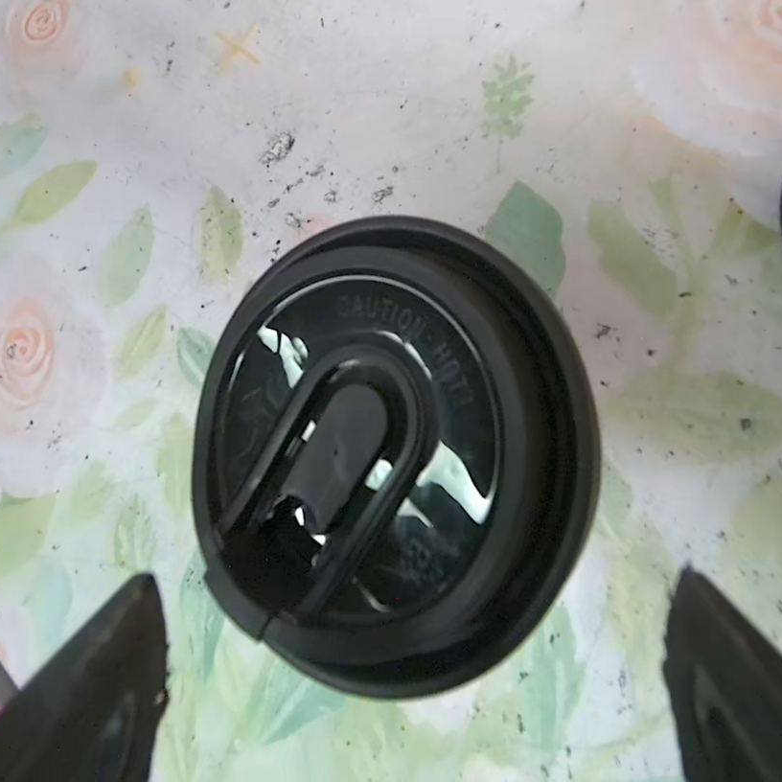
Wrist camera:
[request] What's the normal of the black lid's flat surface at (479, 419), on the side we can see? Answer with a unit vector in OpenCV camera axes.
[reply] (-0.42, 0.12, -0.90)
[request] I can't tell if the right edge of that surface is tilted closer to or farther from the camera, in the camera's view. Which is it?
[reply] closer
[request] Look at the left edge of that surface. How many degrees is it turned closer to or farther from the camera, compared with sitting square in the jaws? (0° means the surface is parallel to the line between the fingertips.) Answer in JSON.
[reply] {"direction": "farther", "degrees": 23}
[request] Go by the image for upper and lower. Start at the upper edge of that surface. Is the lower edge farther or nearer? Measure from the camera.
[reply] farther
